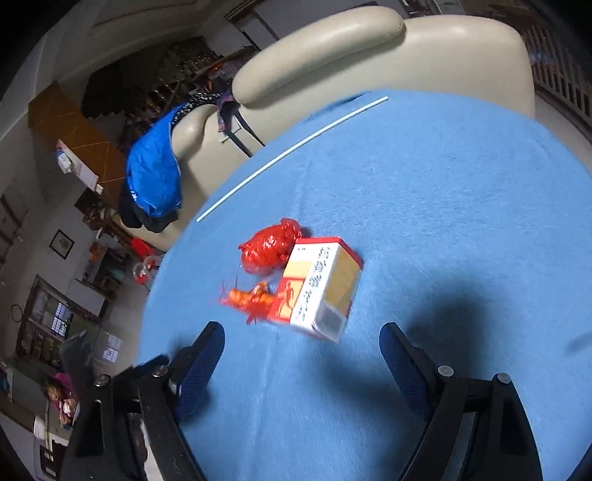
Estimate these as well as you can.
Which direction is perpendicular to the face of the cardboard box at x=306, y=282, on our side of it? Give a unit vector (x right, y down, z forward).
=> x=-0.52, y=-0.58, z=-0.62
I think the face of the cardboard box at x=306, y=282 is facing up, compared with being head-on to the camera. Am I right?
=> yes
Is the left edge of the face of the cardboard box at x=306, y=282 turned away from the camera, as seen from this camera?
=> yes
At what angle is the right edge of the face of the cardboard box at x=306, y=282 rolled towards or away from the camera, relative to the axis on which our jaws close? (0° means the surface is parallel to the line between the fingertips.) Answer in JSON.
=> {"direction": "towards", "degrees": 31}
